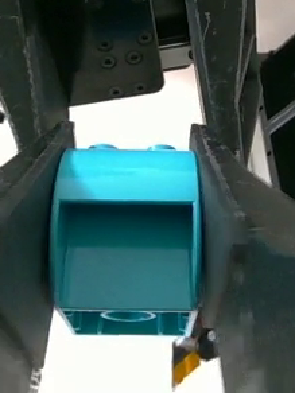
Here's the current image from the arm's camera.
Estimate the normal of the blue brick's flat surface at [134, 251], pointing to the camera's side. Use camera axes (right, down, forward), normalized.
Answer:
(-0.05, -0.13, -0.99)
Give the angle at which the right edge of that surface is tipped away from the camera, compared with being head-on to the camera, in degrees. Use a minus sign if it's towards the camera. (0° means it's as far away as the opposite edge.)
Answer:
-4
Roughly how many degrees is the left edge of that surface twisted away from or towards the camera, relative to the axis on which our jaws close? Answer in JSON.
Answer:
{"direction": "away", "degrees": 2}
